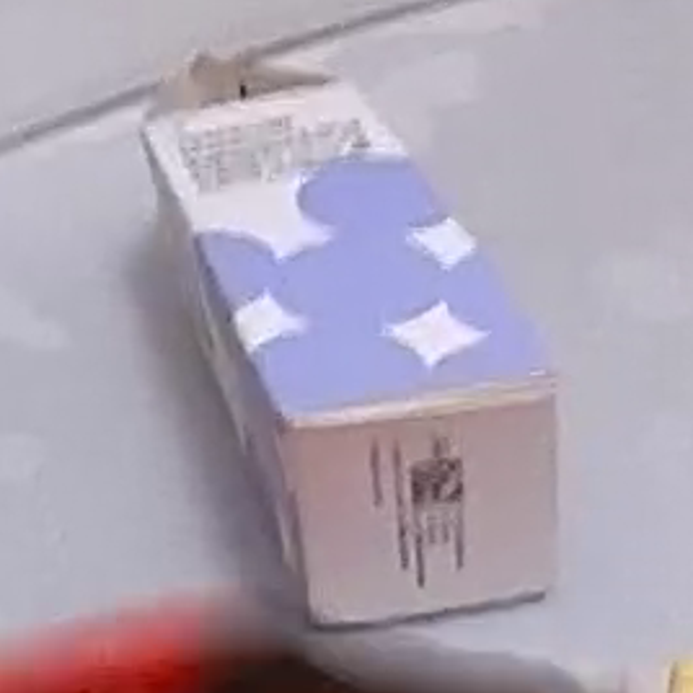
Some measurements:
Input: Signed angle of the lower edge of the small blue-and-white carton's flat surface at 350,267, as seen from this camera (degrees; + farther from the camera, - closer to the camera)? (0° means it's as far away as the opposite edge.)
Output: -57
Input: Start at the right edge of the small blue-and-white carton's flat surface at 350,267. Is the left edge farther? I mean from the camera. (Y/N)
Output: Y
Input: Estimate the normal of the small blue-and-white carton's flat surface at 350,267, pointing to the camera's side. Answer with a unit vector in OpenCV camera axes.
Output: [-0.08, -0.81, -0.58]
